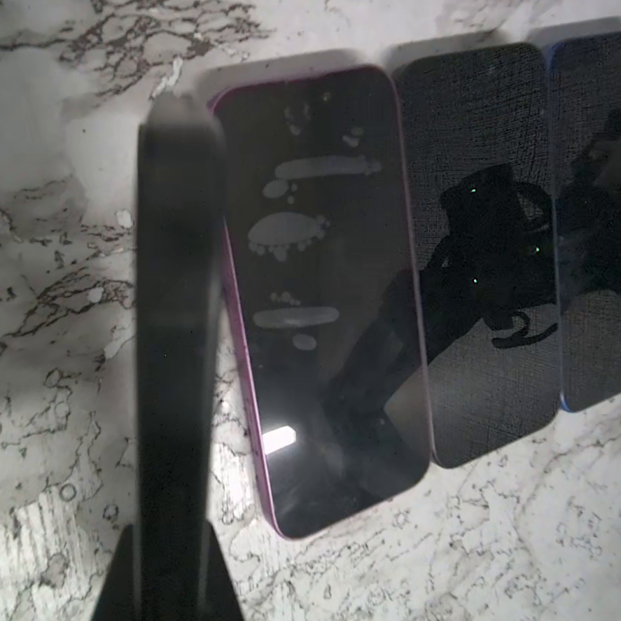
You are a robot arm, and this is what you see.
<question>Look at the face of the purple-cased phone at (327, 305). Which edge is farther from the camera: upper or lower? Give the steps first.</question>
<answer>Normal (right, down, forward): [0.58, 0.15, -0.80]
Result: lower</answer>
